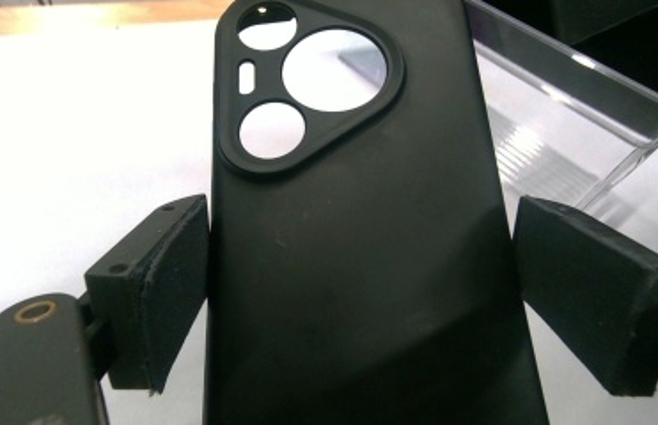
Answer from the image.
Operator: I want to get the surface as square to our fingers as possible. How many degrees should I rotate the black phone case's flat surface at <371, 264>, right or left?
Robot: Turn it right by 4 degrees
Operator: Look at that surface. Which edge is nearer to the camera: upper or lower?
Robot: Lower
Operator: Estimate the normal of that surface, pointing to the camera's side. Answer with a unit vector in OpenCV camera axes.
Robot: (-0.04, -0.27, -0.96)
